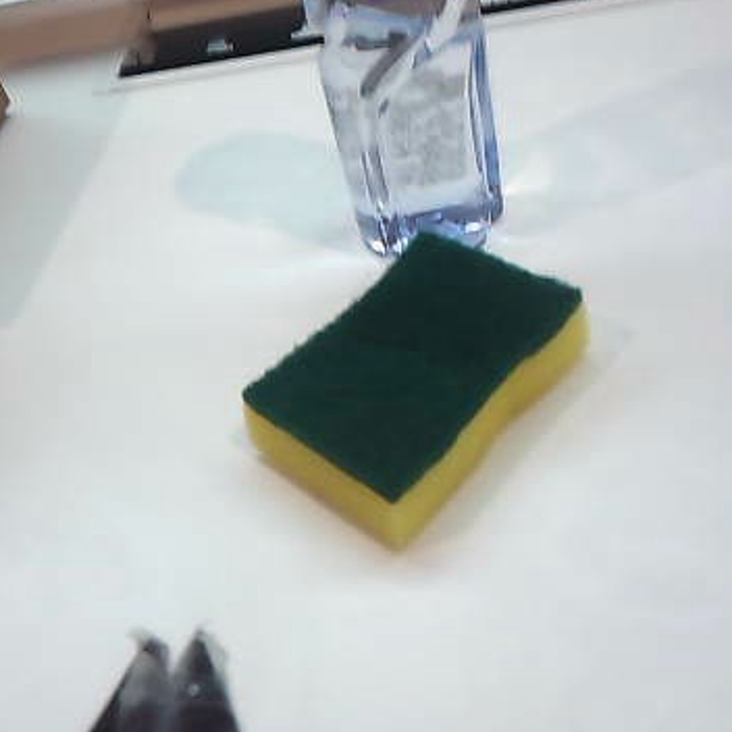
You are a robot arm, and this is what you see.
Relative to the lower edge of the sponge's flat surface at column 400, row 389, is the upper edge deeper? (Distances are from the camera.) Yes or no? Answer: yes
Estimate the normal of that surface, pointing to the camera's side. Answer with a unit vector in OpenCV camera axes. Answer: (-0.13, -0.64, -0.76)
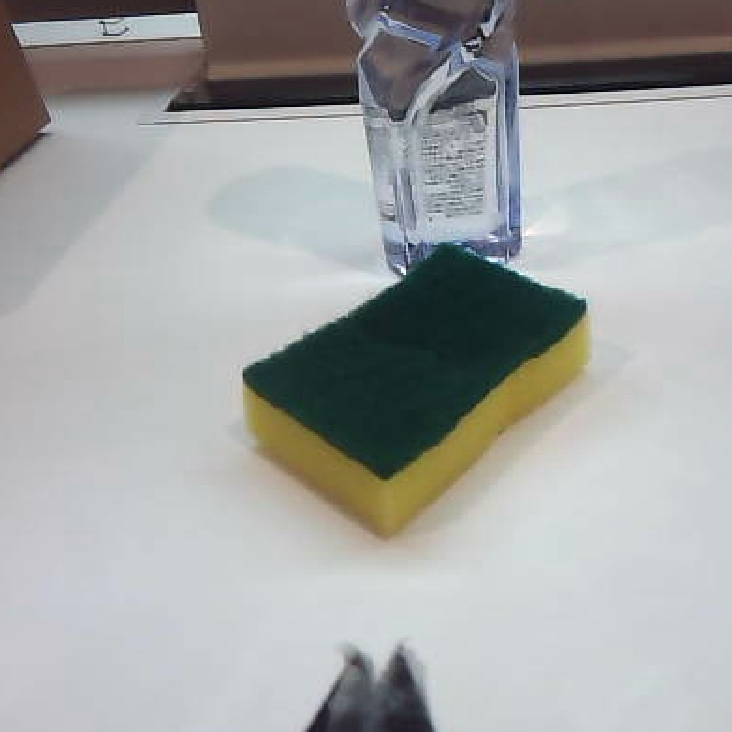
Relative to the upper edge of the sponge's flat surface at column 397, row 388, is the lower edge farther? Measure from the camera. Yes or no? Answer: no
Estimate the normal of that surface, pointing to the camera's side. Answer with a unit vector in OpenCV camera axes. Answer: (-0.10, -0.74, -0.66)
